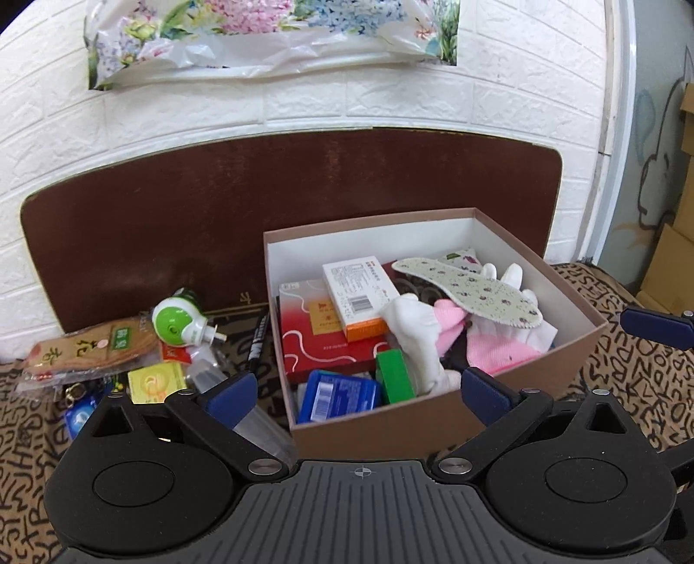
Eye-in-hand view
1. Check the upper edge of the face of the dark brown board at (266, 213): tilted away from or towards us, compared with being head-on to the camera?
Towards.
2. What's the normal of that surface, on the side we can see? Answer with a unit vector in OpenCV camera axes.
(0.26, 0.49, -0.83)
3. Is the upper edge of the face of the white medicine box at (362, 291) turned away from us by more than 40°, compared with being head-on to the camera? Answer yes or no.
Yes.
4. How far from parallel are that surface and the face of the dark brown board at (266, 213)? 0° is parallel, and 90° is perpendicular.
85°.
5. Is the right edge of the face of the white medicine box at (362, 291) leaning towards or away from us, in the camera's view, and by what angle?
Towards by 2°.
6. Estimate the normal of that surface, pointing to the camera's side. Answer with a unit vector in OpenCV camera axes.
(-0.05, -0.81, -0.59)
